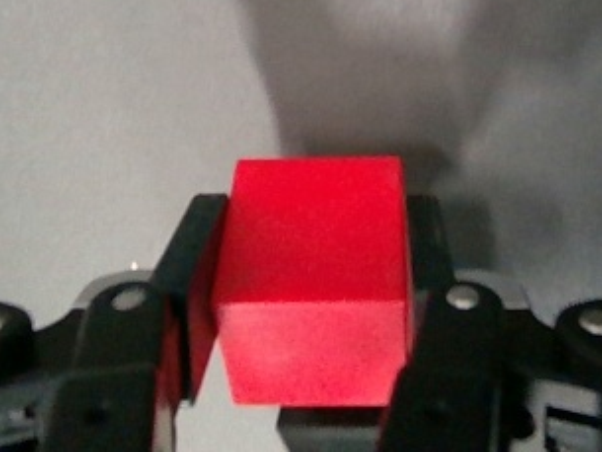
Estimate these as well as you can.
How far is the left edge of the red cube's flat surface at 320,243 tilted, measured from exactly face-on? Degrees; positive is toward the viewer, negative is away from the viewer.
-4
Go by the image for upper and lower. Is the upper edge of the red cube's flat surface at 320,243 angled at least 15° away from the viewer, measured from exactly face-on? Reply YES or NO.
YES
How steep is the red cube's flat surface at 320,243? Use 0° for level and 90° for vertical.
85°
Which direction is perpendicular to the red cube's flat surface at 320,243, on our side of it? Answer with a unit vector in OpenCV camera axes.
(-0.07, -0.60, -0.80)
